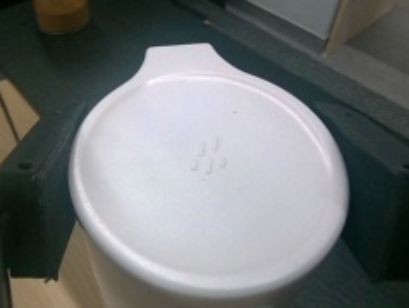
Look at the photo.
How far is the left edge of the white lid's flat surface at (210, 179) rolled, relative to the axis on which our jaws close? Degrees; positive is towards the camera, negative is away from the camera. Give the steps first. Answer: Normal (right, down, forward): [0.08, -0.59, -0.80]
Line between the fingertips: [0.99, 0.00, 0.11]
Result: 0
